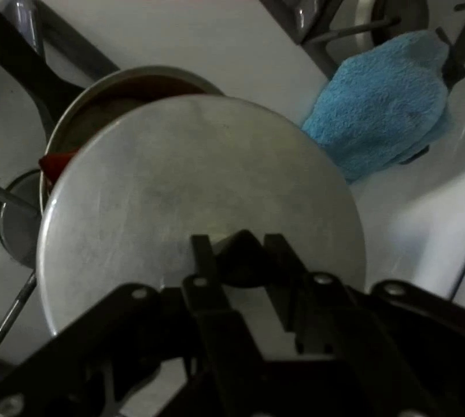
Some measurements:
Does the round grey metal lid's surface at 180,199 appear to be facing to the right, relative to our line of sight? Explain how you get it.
Normal (right, down, forward): x=0.29, y=-0.13, z=-0.95
Result: Yes.

